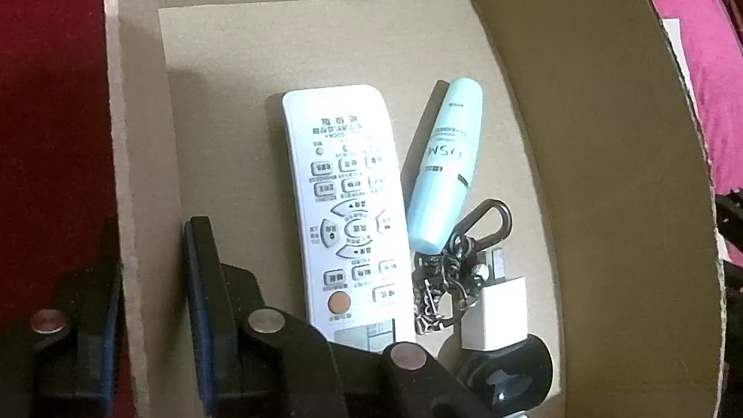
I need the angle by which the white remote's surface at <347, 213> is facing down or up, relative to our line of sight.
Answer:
up by 5°
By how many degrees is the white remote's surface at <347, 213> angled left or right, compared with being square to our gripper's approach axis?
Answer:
left by 6°
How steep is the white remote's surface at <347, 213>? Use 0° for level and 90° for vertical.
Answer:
8°
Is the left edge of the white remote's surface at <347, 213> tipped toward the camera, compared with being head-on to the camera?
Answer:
yep
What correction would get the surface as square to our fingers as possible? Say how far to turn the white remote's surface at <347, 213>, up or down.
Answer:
turn it down by 33°
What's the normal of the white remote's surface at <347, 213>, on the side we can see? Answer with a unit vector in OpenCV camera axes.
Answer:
[0.38, -0.10, -0.92]
